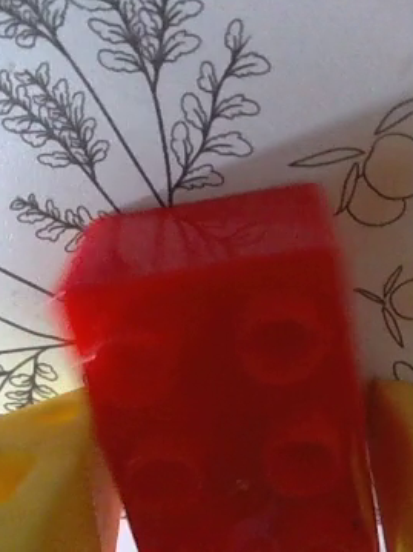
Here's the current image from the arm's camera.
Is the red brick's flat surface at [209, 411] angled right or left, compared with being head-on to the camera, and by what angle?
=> left by 4 degrees
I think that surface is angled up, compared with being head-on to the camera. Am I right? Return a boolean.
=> false
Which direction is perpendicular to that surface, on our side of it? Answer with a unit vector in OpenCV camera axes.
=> [-0.06, 0.48, -0.88]
